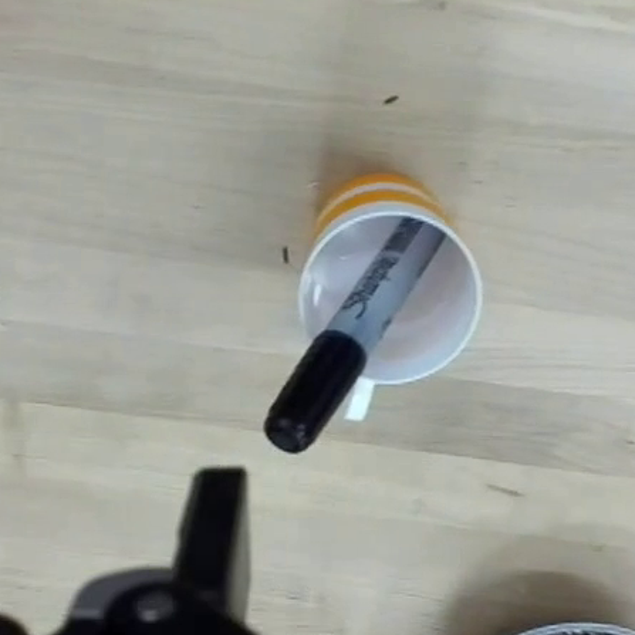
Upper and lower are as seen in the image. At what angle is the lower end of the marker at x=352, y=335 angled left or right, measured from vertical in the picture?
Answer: 34 degrees left
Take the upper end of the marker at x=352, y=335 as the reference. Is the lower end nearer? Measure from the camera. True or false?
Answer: true
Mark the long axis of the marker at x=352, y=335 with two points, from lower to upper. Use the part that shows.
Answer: x=276, y=446 and x=429, y=223
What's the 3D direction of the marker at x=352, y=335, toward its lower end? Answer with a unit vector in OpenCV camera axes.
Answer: [-0.47, 0.64, -0.61]
